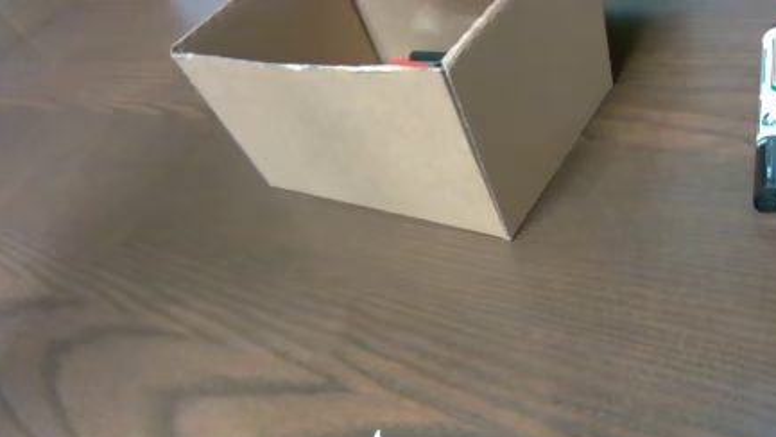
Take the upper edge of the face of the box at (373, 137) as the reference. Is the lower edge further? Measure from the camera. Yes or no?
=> Yes.
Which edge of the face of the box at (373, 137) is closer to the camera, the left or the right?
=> Right.
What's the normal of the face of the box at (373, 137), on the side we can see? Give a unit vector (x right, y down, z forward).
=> (-0.53, 0.74, -0.42)
